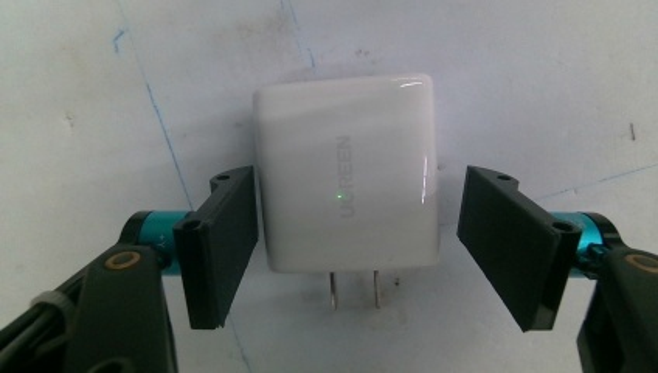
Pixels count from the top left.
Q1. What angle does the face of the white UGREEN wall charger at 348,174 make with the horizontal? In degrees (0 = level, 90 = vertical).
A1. 1 degree

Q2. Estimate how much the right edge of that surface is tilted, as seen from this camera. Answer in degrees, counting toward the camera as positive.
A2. 1

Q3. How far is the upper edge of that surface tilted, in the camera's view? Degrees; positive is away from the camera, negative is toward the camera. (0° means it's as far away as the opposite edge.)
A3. -4

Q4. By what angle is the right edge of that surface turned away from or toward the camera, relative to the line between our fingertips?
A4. toward by 4 degrees

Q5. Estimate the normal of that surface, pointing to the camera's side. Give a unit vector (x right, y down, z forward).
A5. [-0.07, 0.10, -0.99]

